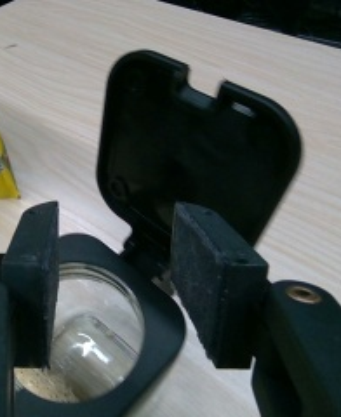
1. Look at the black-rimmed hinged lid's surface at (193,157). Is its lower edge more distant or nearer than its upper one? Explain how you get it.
Normal (right, down, forward): [-0.59, 0.42, -0.68]
Result: More distant
